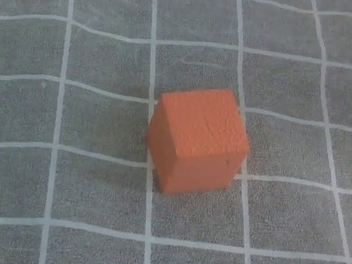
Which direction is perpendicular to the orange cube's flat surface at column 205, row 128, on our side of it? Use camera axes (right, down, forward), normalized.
(0.25, -0.51, -0.82)
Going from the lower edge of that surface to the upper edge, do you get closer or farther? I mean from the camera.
Farther
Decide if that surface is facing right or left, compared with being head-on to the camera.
Right
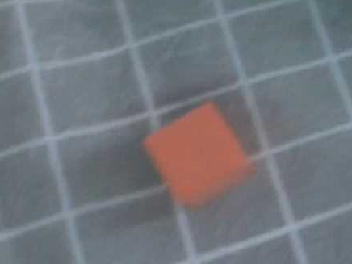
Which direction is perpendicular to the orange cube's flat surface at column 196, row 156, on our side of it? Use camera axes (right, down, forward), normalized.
(-0.17, -0.19, -0.97)
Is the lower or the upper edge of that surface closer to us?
The lower edge
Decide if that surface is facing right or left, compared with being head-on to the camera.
Left
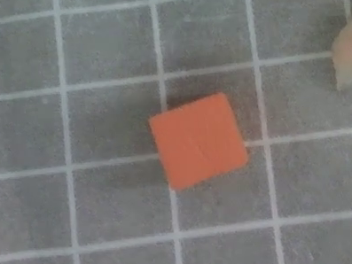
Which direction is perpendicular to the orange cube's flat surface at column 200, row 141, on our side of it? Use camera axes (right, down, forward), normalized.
(-0.14, 0.04, -0.99)
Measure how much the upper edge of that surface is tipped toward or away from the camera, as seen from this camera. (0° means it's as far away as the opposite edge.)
3 deg toward the camera
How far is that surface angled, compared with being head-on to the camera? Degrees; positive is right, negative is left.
-6
